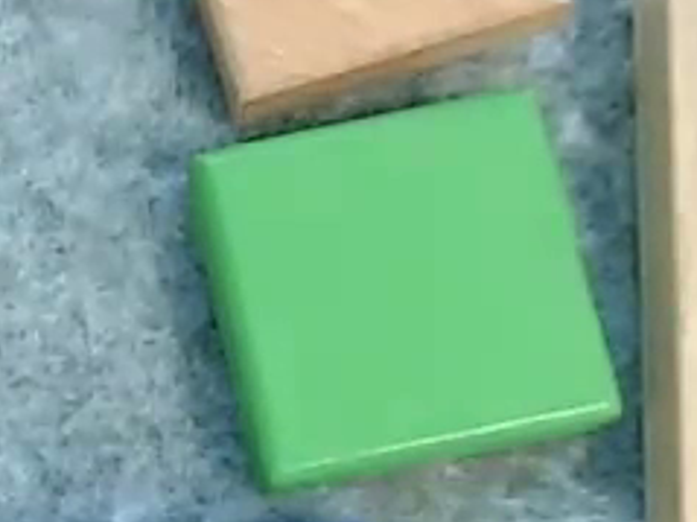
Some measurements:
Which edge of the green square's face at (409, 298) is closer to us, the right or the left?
the left edge

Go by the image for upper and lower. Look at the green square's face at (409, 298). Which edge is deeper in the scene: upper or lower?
the upper edge

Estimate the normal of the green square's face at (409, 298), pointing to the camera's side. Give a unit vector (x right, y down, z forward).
(0.20, -0.33, -0.92)

